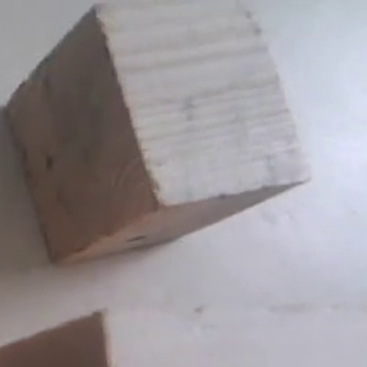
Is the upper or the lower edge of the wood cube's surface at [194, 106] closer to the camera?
the lower edge

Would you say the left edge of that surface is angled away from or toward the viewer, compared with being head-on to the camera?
toward the viewer

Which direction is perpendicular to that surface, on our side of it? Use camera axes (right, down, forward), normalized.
x=0.62, y=-0.37, z=-0.69

